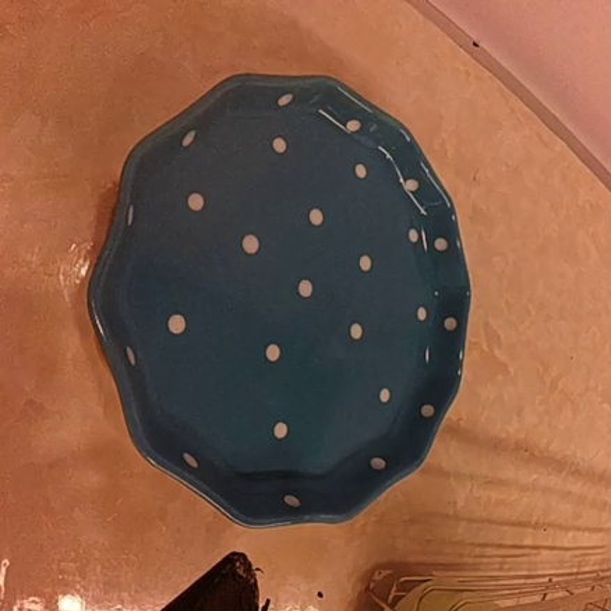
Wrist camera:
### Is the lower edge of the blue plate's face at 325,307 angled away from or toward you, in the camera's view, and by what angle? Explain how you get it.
Normal (right, down, forward): [0.52, -0.02, -0.85]
Result: 1° toward

